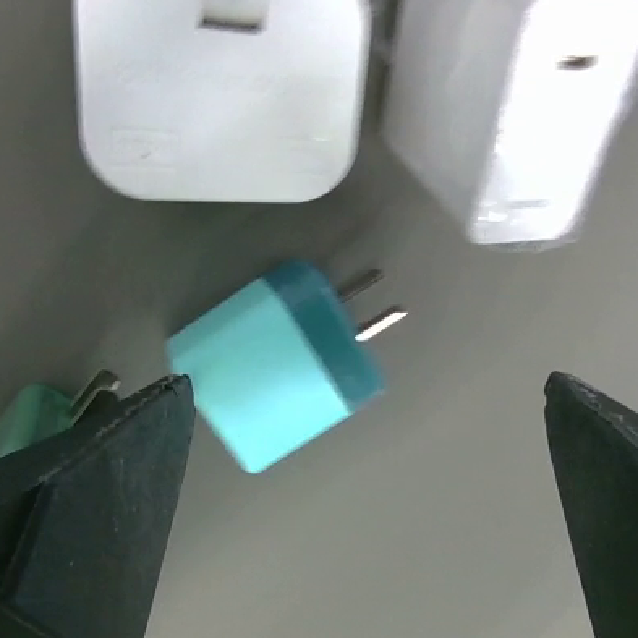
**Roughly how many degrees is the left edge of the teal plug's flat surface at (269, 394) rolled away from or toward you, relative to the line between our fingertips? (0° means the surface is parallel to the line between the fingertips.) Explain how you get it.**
Normal (right, down, forward): (0.20, 0.34, -0.92)
Line between the fingertips: (1.00, 0.00, -0.09)
Result: toward by 16 deg

